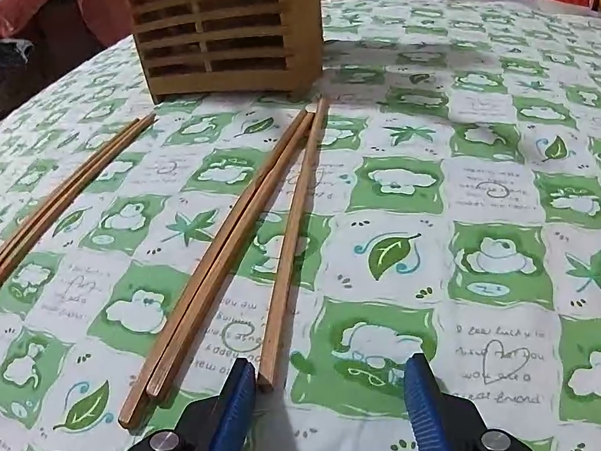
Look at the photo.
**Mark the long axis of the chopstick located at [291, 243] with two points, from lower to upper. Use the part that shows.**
[262, 390] and [324, 97]

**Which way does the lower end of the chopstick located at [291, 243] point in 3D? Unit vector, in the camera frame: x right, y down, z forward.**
x=-0.14, y=0.69, z=-0.71

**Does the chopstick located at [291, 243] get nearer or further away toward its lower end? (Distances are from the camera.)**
nearer

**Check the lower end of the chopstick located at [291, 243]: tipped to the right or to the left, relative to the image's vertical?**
left

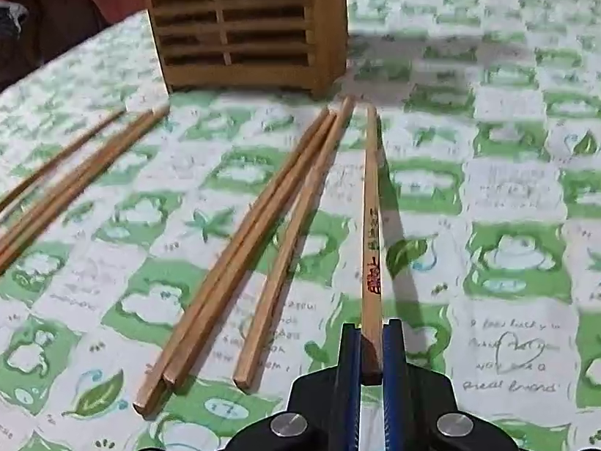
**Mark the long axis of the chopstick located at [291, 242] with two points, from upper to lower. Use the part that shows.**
[350, 97] and [237, 387]

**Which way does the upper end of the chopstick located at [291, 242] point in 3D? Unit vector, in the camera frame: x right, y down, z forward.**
x=0.26, y=-0.66, z=0.70

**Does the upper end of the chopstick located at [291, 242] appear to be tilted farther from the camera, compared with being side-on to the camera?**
yes

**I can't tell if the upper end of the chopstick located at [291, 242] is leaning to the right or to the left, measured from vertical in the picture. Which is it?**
right

